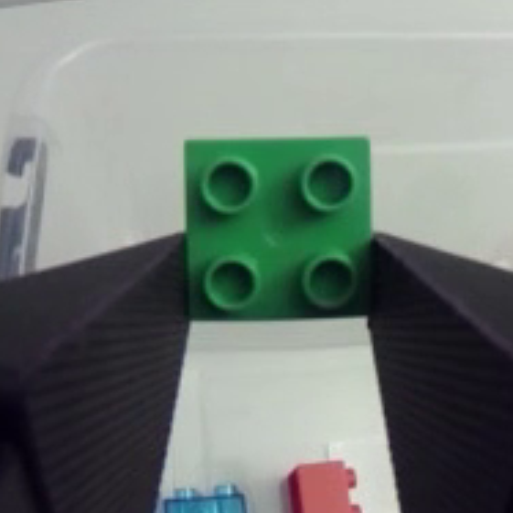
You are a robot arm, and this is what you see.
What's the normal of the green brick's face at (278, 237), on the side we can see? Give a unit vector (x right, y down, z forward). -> x=-0.03, y=0.20, z=-0.98
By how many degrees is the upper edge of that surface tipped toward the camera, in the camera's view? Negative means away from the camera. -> 10
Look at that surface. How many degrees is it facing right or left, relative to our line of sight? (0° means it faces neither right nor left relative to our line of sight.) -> 0 degrees.
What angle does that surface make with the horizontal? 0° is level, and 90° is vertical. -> 40 degrees.
